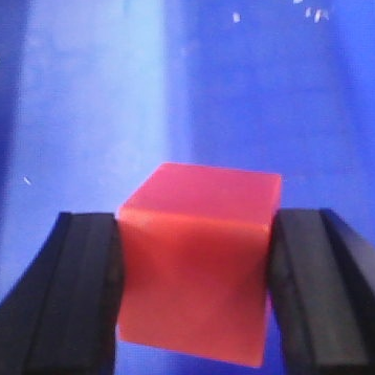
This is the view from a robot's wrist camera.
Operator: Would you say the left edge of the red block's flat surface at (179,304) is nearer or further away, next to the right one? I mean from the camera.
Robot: Further away.
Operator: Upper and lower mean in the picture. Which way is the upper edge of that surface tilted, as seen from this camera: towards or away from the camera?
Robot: Towards.
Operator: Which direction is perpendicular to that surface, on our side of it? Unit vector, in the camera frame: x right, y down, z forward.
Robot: (-0.17, 0.41, -0.90)
